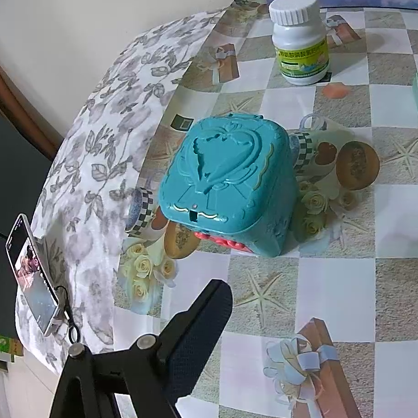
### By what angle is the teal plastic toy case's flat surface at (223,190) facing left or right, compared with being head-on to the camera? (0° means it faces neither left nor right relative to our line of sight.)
26 degrees left

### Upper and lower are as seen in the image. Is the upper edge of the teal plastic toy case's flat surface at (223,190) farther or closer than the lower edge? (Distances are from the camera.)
farther

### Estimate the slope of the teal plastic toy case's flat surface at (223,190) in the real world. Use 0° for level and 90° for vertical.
4 degrees

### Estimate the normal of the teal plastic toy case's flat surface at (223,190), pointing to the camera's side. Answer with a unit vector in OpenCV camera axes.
[-0.45, -0.34, -0.82]

